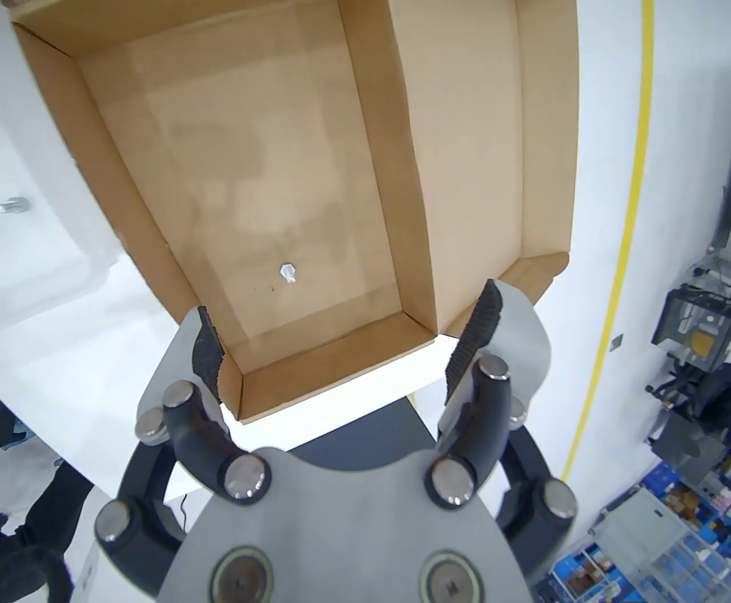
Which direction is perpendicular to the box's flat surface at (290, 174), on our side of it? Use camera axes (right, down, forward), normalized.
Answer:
[0.33, 0.40, -0.86]
